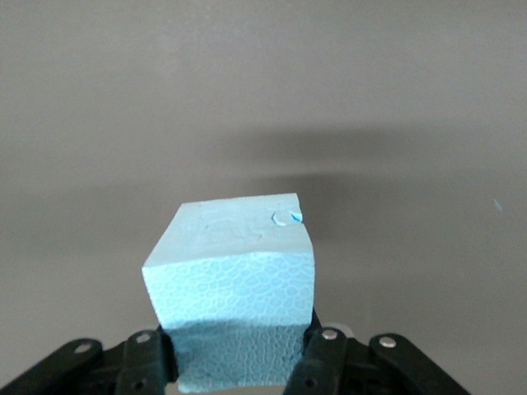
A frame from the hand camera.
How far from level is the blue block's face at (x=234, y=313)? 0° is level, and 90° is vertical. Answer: 3 deg
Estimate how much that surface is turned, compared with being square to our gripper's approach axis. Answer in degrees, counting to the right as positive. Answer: 4
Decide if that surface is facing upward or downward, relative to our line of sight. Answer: Downward
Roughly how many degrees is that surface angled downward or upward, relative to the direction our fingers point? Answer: Downward by 16 deg
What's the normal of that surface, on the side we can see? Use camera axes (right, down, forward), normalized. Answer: (0.06, 0.35, -0.94)
